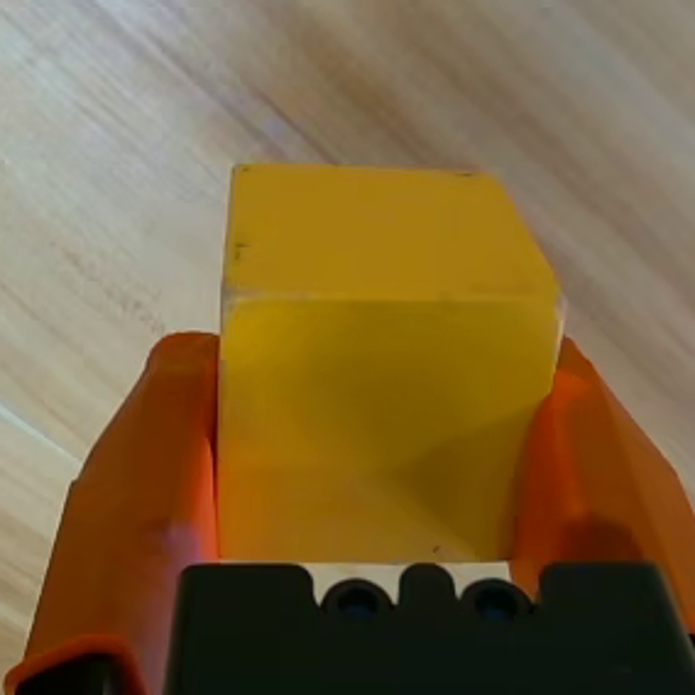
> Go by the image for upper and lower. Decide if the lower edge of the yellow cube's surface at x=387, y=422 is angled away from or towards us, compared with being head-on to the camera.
Away
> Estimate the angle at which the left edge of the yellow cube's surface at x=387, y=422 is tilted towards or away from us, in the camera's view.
Towards by 8°
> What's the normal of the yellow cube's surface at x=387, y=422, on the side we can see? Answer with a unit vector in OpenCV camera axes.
(0.08, 0.48, -0.87)
